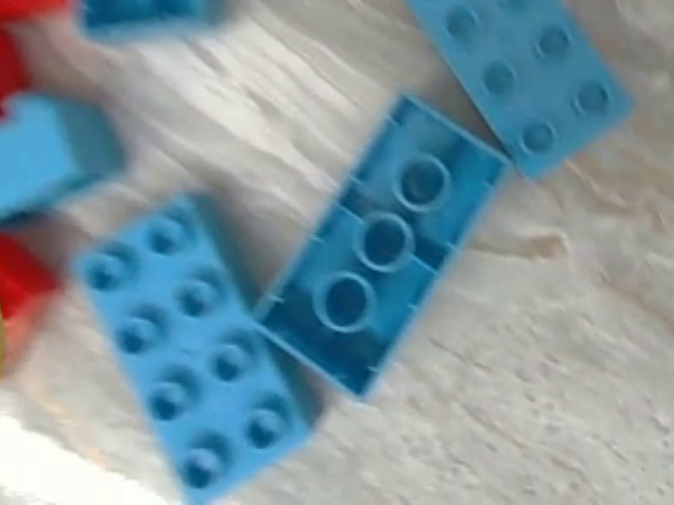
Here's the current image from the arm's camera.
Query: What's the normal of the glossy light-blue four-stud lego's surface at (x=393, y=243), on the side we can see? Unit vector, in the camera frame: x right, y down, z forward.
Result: [-0.20, 0.06, -0.98]
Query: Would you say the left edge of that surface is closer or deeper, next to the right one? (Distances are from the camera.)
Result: Deeper
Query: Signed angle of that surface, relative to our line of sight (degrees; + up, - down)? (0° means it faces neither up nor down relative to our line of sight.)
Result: -3
